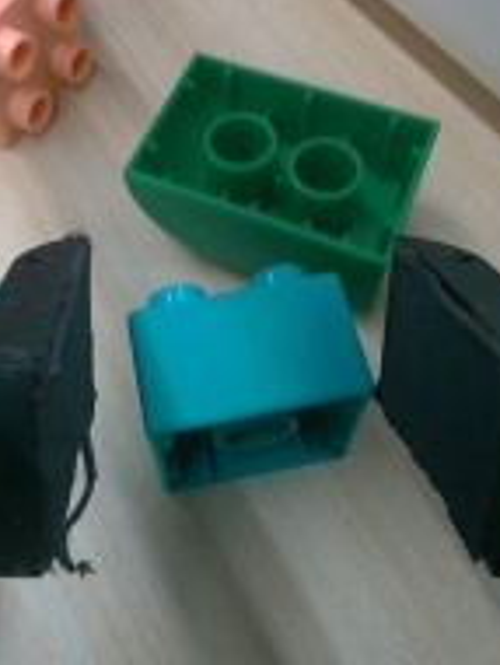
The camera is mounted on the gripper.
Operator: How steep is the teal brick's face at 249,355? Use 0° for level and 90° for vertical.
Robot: 2°
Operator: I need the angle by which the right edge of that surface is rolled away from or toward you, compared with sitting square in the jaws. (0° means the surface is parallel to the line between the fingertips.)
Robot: toward by 3°
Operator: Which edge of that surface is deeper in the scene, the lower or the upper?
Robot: upper
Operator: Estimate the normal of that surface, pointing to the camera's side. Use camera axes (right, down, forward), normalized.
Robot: [0.05, -0.41, -0.91]
